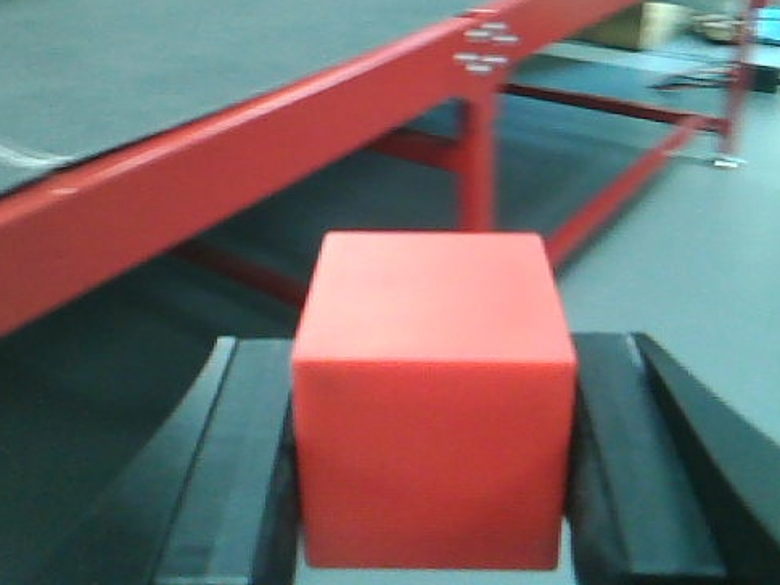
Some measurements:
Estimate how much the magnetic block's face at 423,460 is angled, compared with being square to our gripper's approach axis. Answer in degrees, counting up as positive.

-2

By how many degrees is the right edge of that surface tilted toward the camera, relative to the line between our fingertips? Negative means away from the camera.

-1

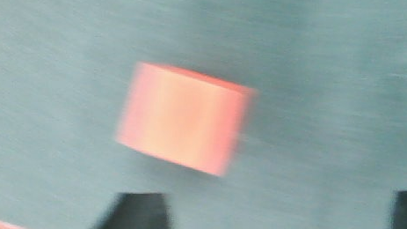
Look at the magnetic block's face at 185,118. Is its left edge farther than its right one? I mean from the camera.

yes

